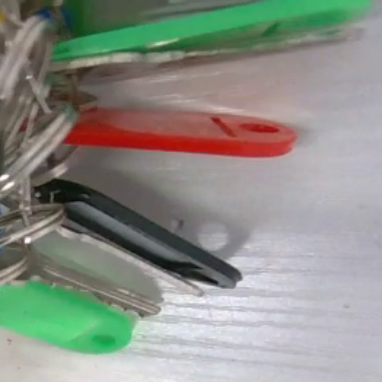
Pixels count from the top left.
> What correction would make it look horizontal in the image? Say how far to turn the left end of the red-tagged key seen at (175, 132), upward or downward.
turn it down by 4 deg
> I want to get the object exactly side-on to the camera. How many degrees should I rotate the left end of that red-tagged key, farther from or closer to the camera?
turn it closer to the camera by 3 deg
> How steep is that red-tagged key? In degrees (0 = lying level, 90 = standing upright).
2 deg
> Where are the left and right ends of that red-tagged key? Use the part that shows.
(68, 125) and (296, 140)
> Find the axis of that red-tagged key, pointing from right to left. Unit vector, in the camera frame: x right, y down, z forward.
(-0.99, -0.15, 0.01)
